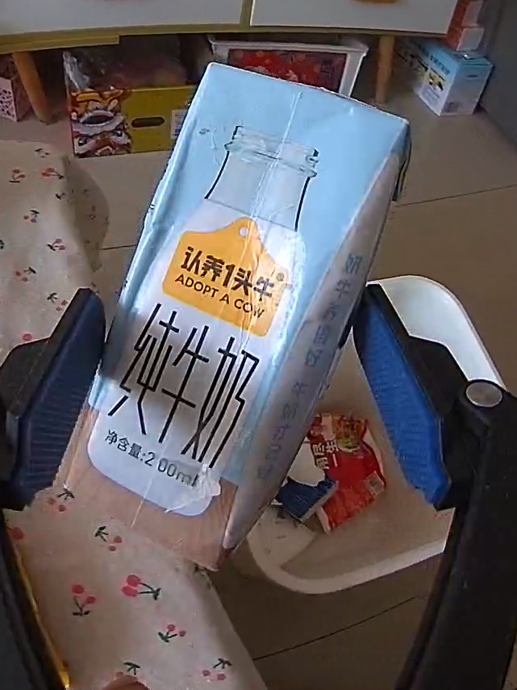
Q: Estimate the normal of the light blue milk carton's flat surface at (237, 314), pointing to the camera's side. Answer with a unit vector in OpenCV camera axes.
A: [-0.19, 0.08, -0.98]
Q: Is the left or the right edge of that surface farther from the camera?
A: left
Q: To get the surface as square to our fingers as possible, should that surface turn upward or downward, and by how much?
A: turn it 30 deg down
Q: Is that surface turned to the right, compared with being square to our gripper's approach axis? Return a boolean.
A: false
